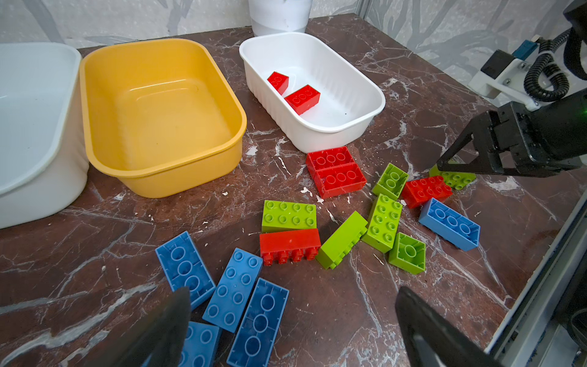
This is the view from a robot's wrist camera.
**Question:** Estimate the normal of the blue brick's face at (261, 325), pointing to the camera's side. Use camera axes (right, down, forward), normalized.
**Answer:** x=0.08, y=-0.62, z=-0.78

